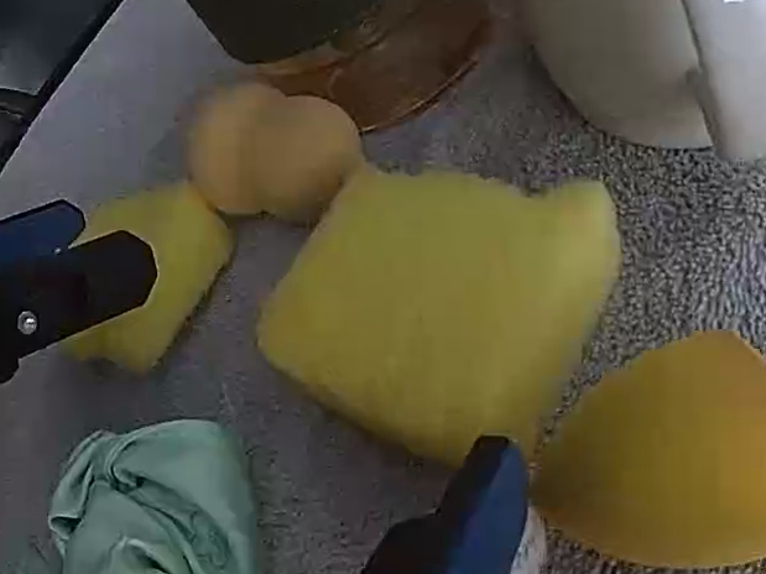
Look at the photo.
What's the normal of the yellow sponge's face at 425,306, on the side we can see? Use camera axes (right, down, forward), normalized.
[-0.48, -0.47, -0.74]

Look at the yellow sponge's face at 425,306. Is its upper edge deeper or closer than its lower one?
deeper

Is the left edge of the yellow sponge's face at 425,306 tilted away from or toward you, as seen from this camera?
away

